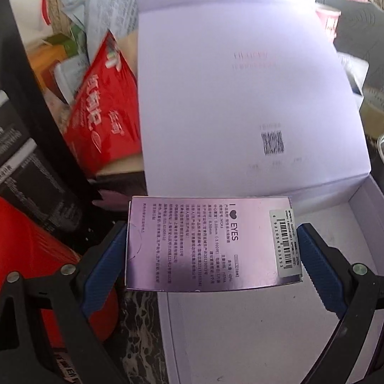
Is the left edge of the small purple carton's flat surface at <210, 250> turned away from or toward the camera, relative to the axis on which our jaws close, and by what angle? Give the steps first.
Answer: Normal (right, down, forward): [0.02, -0.40, -0.92]
Line between the fingertips: [1.00, 0.01, -0.08]
Result: toward by 5 degrees
